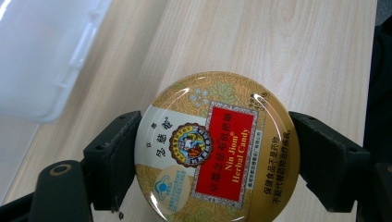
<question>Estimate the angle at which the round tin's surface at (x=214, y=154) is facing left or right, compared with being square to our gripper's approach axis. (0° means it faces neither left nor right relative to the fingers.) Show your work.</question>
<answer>Normal (right, down, forward): [-0.02, -0.10, -1.00]
Fingers: [0.00, -0.30, 0.95]
Result: Left by 1°.</answer>
